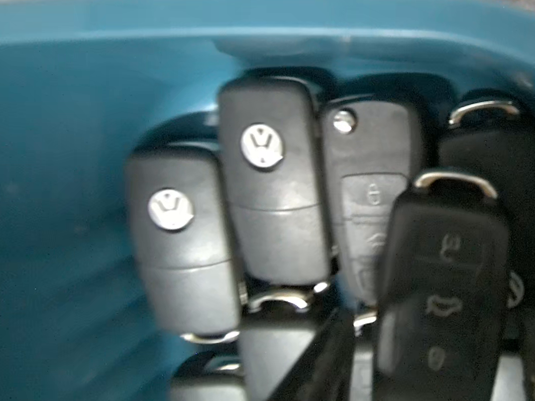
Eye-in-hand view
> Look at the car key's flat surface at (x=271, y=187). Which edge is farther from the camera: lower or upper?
lower
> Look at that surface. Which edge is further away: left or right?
left
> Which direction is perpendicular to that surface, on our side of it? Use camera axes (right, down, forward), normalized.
[-0.53, 0.37, -0.76]
